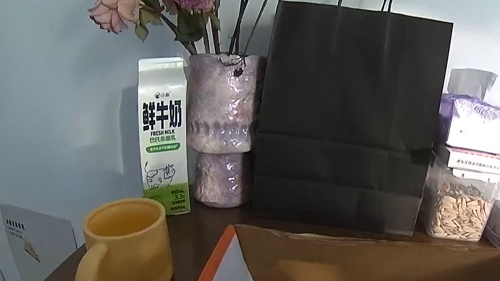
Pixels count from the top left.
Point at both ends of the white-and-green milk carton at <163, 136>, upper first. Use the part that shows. <166, 57> and <167, 216>
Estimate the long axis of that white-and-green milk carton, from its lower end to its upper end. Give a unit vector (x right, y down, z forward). (0.03, -0.98, -0.18)
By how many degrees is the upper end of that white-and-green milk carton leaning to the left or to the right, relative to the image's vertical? 0 degrees
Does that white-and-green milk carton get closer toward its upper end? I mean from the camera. Yes
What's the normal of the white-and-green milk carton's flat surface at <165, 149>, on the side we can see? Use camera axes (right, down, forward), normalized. (0.37, 0.20, -0.91)
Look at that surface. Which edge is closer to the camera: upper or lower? Upper
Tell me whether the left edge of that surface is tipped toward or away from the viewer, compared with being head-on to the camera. Toward
